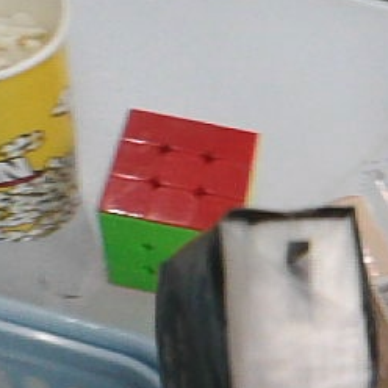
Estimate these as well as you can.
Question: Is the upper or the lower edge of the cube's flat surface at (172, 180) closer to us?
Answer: lower

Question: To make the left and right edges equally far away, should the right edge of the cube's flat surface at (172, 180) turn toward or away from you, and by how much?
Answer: 0°

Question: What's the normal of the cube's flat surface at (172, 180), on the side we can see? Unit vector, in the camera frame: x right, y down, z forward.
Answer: [0.02, -0.60, -0.80]

